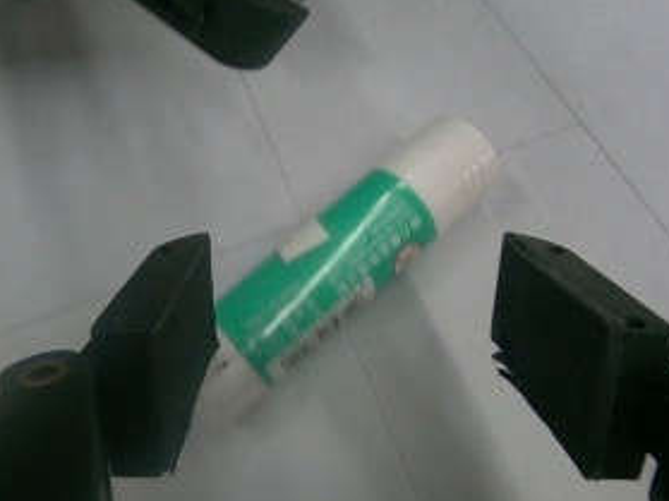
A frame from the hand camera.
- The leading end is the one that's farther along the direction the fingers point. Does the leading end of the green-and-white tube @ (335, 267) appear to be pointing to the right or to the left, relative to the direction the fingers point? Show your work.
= Ends: right (479, 133); left (191, 401)
Axis, left to right (right, down, forward): x=0.72, y=-0.66, z=0.22
Fingers: x=-0.05, y=-0.31, z=0.95
Result: right
